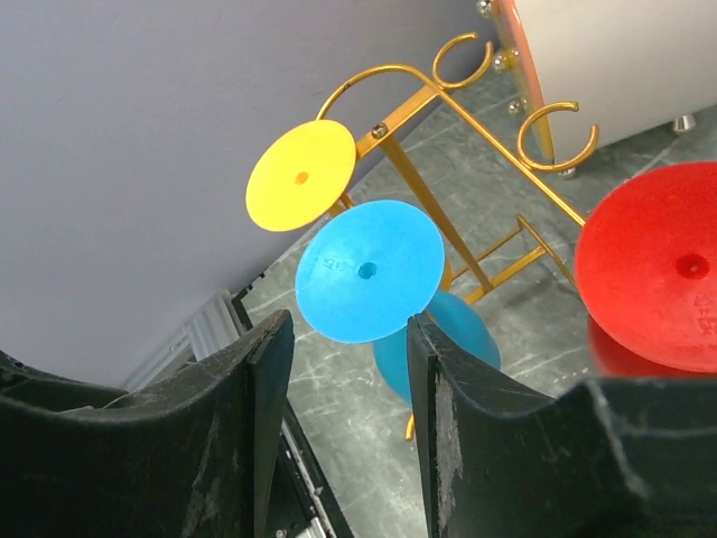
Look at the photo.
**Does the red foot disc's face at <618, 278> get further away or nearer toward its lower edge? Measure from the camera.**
Nearer

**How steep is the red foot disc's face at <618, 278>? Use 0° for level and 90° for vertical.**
9°

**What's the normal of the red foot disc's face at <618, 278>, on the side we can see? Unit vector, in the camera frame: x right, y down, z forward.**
x=-0.36, y=-0.27, z=-0.89

